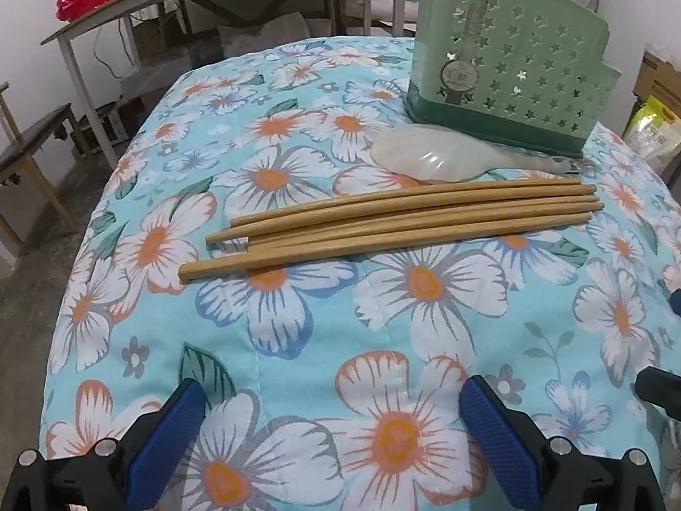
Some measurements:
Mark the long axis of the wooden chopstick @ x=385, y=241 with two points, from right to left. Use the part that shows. x=590, y=220 and x=178, y=275
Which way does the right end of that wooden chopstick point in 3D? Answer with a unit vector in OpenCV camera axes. [0.98, -0.15, 0.15]
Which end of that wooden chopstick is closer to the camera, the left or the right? The left end
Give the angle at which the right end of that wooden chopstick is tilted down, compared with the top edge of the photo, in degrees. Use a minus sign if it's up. -8
